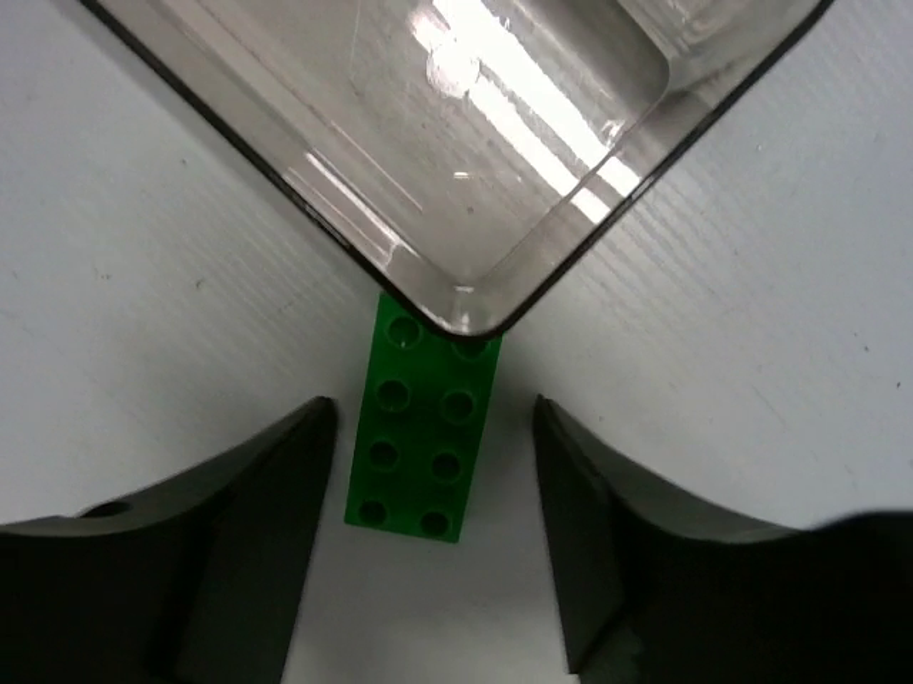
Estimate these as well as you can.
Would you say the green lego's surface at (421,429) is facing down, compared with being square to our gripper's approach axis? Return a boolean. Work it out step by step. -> Normal (right, down, forward): (0.02, 0.24, -0.97)
Fingers: (0.01, -0.77, 0.64)
Result: false
